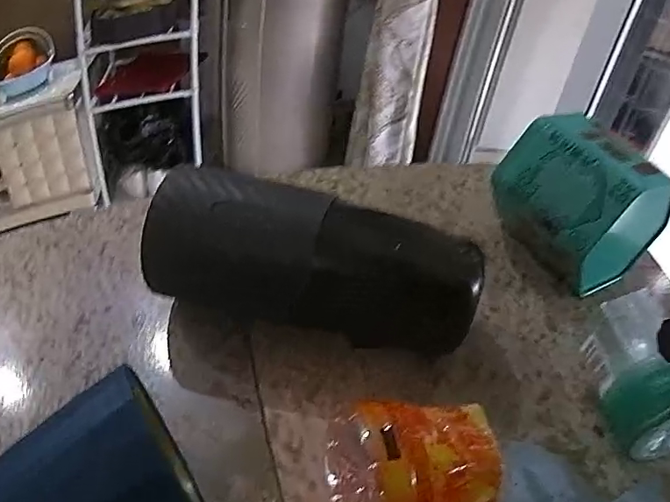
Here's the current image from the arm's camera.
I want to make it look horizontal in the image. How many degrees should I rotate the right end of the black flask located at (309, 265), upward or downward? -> Turn it up by 17 deg
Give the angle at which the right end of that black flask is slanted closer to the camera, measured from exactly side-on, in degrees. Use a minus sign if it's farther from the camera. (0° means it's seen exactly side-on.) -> 5
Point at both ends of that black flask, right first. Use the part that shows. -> (474, 319) and (145, 218)
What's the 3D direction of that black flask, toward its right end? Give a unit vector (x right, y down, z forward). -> [0.95, 0.31, -0.05]
